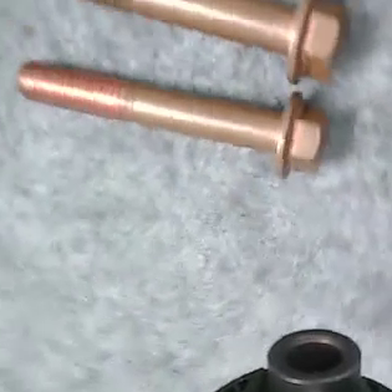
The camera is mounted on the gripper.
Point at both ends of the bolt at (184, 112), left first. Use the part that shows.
(19, 76) and (324, 143)

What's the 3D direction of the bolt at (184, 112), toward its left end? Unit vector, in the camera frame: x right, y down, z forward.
(-0.92, -0.19, 0.33)

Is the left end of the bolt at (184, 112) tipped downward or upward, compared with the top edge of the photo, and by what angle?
upward by 12 degrees

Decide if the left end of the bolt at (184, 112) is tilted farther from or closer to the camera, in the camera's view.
farther from the camera

